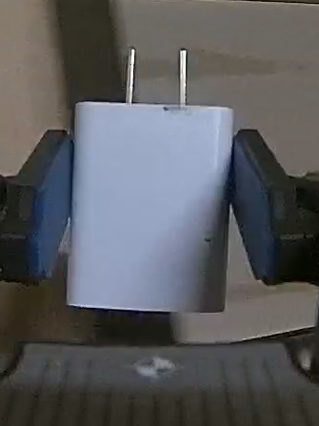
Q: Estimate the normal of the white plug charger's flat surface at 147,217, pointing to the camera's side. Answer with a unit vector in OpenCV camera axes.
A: [-0.02, 0.15, -0.99]
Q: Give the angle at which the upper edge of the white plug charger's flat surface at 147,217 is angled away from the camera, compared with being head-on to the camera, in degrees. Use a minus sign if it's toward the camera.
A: -9
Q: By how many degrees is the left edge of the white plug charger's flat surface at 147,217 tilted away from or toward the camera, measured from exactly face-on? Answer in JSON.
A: {"direction": "away", "degrees": 2}
